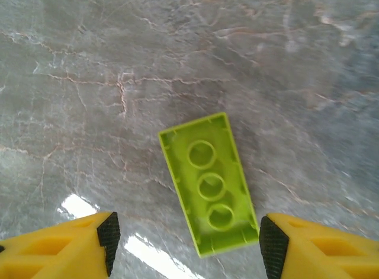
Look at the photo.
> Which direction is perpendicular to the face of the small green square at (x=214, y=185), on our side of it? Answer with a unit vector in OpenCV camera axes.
(-0.02, 0.14, -0.99)
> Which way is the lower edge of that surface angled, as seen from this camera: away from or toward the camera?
Away.
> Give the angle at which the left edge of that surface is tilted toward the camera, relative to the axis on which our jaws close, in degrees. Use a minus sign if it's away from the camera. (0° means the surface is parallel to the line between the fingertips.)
-1
